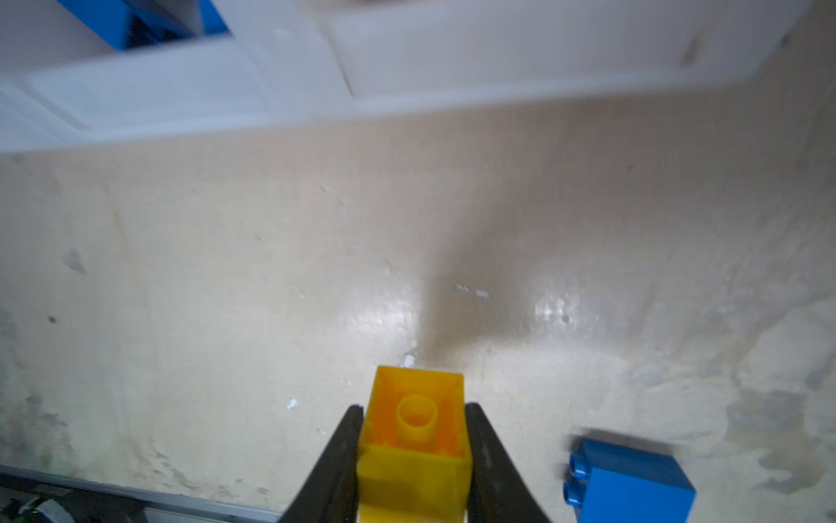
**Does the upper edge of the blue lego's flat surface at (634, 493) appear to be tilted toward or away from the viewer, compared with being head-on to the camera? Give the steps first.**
Normal (right, down, forward): [-0.21, 0.22, -0.95]
Result: toward

